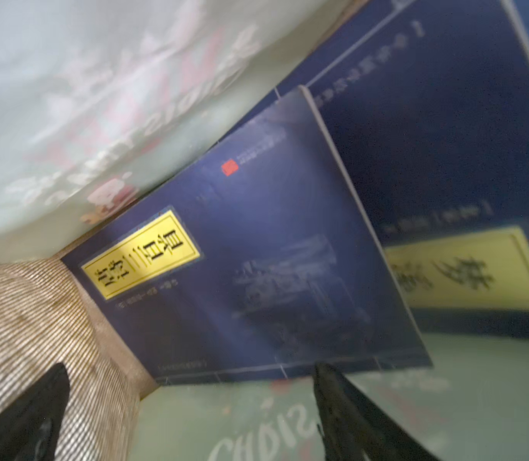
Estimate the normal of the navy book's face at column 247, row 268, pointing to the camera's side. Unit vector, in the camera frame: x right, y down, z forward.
x=-0.14, y=0.42, z=-0.90
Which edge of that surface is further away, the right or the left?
Left
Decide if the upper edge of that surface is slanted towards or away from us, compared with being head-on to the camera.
Towards
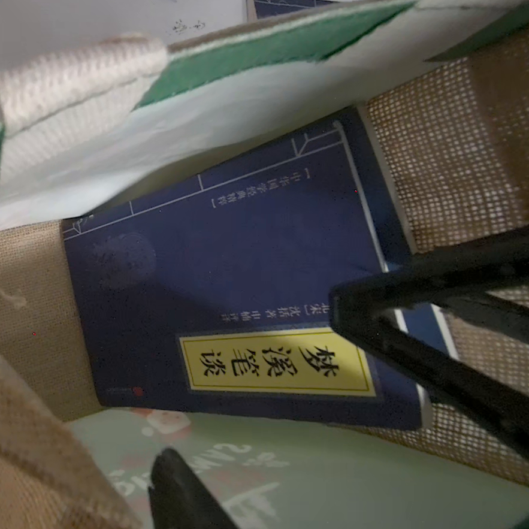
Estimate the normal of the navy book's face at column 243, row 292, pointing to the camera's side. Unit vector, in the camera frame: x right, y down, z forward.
x=-0.30, y=0.14, z=-0.94
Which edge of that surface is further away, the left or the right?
Left
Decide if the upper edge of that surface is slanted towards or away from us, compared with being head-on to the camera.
Towards
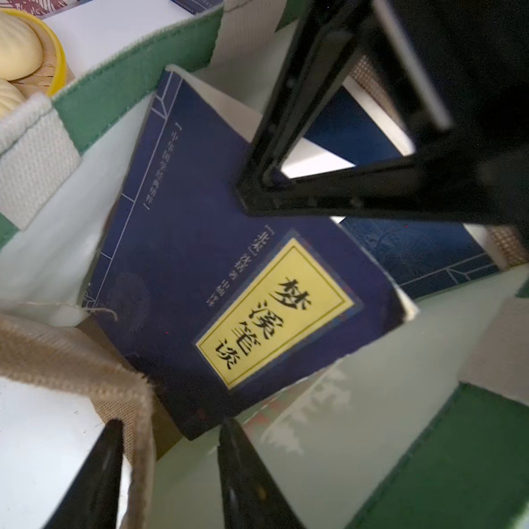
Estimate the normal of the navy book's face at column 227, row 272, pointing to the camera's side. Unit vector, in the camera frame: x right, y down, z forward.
x=-0.41, y=0.36, z=-0.84
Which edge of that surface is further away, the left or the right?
Left
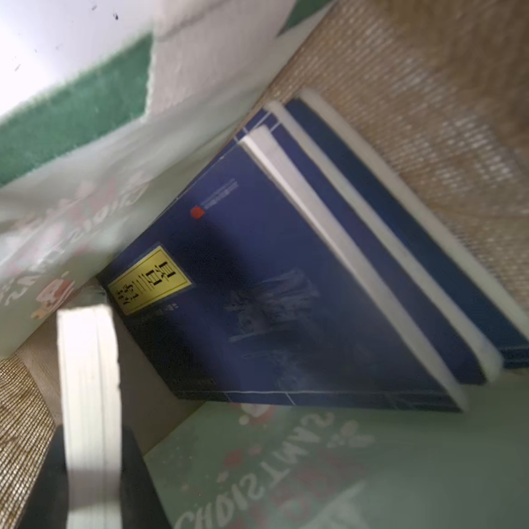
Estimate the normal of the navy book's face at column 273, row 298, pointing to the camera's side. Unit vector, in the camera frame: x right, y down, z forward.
x=-0.32, y=0.53, z=-0.79
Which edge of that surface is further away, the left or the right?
Left
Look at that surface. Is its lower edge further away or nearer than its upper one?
Further away
